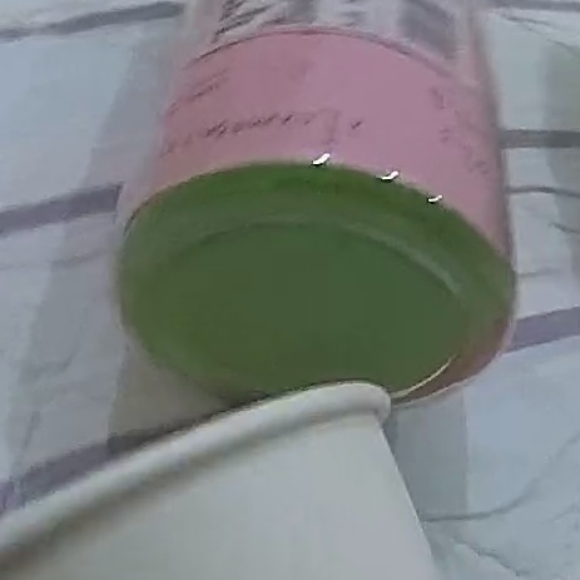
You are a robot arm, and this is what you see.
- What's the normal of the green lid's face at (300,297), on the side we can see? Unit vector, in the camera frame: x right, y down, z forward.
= [-0.10, 0.77, -0.63]
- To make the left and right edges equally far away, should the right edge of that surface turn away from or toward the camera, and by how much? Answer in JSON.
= {"turn": "away", "degrees": 9}
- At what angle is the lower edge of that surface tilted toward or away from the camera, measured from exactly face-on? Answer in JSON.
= {"direction": "away", "degrees": 51}
